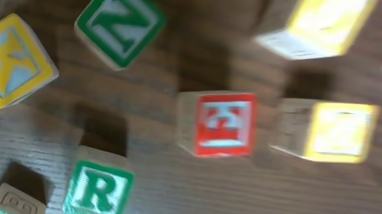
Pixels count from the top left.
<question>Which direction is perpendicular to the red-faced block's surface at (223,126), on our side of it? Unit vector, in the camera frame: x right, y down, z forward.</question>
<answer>(0.33, 0.10, -0.94)</answer>
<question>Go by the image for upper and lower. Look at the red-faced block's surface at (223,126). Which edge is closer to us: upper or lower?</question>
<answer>the upper edge</answer>
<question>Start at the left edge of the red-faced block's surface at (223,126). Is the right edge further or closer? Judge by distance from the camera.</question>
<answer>further</answer>
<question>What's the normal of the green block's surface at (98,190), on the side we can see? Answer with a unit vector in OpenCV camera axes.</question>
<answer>(0.34, 0.09, -0.94)</answer>
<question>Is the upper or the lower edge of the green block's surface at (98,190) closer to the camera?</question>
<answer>the upper edge</answer>
